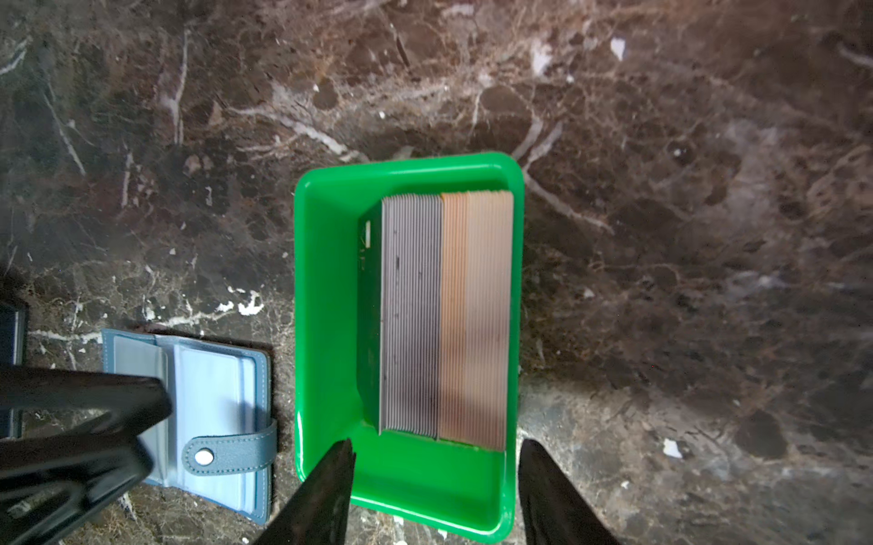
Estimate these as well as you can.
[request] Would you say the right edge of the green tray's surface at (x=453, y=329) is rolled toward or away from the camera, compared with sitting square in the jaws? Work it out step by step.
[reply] Normal (right, down, forward): x=-0.29, y=0.00, z=-0.96
Line between the fingertips: x=1.00, y=0.00, z=0.02
Result: Toward the camera.
